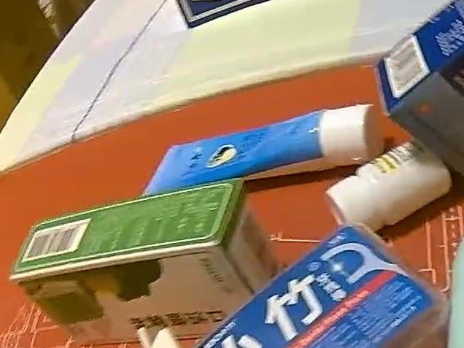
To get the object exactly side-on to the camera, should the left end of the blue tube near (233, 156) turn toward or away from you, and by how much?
Turn it toward me by 44°
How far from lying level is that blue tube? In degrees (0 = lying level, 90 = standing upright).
11°
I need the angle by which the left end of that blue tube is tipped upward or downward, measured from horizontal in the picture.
Down by 13°
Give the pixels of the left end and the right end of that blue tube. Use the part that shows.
(141, 179) and (327, 138)
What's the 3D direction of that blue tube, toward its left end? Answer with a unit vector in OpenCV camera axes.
x=-0.72, y=0.12, z=0.68
